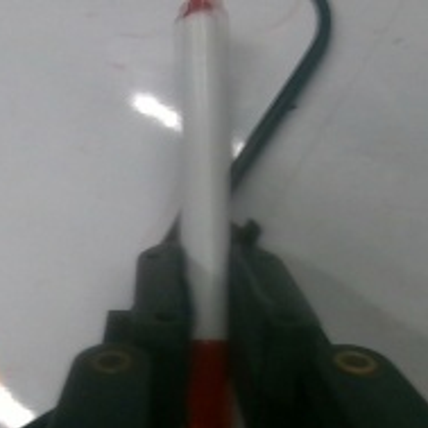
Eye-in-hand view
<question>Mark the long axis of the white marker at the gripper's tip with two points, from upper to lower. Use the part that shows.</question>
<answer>(201, 0) and (209, 338)</answer>
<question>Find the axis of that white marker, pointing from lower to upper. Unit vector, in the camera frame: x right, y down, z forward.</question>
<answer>[-0.03, -0.96, 0.28]</answer>
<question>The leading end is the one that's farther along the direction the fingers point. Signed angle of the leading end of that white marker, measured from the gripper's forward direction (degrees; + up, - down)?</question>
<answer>62</answer>
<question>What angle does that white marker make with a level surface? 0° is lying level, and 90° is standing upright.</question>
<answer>5 deg</answer>
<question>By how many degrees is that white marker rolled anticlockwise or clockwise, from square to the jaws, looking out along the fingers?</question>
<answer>1 deg anticlockwise</answer>
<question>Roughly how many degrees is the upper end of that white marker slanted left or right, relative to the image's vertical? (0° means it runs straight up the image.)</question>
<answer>1 deg left</answer>
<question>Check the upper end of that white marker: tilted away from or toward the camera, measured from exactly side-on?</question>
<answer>away</answer>
